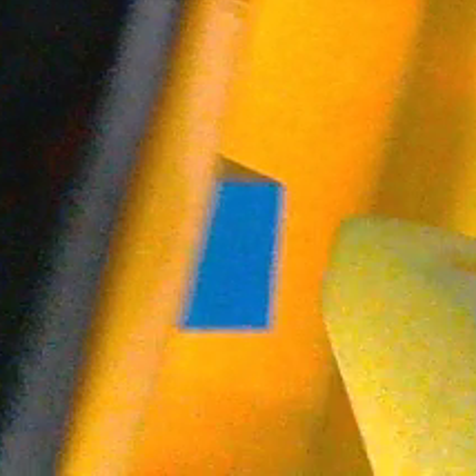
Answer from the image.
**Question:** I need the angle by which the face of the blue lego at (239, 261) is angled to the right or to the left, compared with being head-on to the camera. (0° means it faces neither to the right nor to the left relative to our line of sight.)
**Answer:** right by 35°

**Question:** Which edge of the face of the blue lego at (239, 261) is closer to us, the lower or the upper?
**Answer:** upper

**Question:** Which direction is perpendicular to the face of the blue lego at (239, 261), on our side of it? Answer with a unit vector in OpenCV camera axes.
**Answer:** (0.55, 0.29, -0.79)

